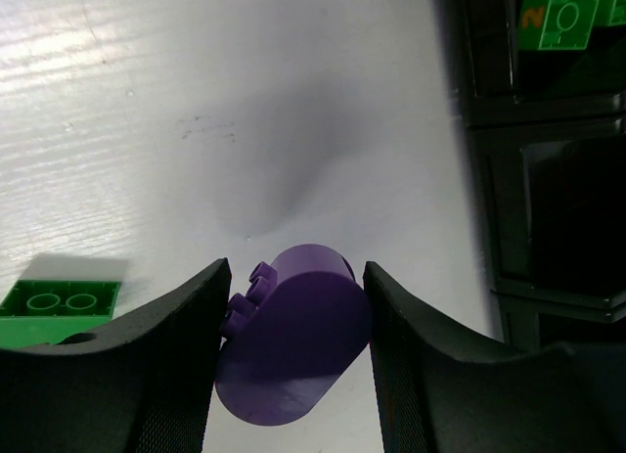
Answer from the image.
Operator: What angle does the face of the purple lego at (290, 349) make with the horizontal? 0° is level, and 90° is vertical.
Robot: 11 deg
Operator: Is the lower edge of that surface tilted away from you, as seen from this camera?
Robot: yes
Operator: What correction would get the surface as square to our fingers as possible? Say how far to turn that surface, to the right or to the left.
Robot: turn it 8 deg to the left
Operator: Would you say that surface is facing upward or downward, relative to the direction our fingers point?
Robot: upward
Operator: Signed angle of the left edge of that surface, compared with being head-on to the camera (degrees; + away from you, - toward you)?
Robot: -5
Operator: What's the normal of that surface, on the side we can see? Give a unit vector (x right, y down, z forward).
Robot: x=0.12, y=0.36, z=-0.93
